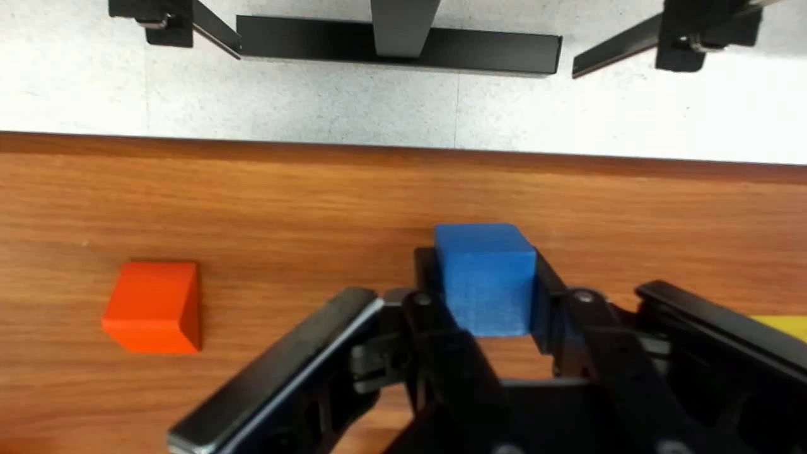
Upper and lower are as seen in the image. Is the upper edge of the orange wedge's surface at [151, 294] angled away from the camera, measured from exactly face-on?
Yes
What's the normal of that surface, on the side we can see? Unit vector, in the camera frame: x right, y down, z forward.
[0.07, -0.57, -0.82]
